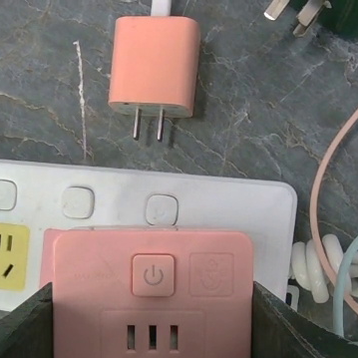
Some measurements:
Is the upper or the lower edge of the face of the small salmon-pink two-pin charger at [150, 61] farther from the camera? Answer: The upper edge.
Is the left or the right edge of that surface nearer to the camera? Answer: The right edge.
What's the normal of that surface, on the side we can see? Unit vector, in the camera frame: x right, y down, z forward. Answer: [-0.16, -0.11, -0.98]
